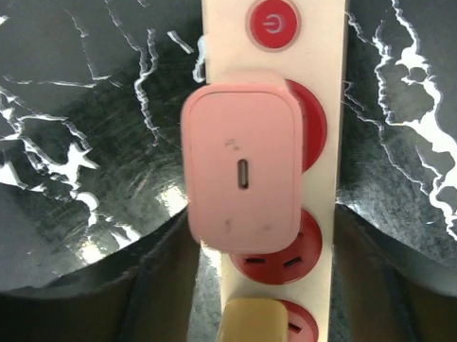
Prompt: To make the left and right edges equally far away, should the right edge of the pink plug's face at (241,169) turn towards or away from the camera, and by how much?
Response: Turn it away from the camera by 4°.

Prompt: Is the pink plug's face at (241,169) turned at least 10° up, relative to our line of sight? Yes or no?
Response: No.

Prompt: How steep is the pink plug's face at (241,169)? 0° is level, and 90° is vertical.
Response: 3°.

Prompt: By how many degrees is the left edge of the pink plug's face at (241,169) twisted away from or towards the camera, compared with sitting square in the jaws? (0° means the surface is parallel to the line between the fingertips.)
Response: Towards by 1°.

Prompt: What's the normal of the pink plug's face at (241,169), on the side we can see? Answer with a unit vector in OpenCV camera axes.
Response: (-0.10, 0.34, -0.93)

